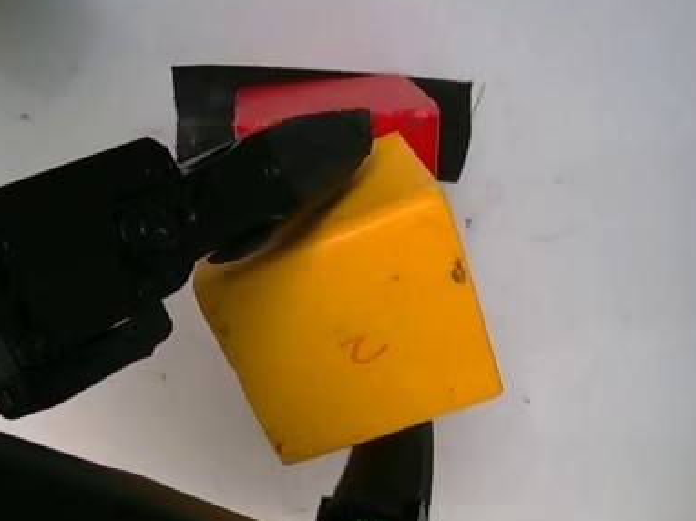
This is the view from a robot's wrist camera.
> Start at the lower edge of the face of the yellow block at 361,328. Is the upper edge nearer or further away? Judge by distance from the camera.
nearer
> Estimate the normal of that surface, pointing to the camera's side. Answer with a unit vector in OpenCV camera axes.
(0.09, 0.41, -0.91)
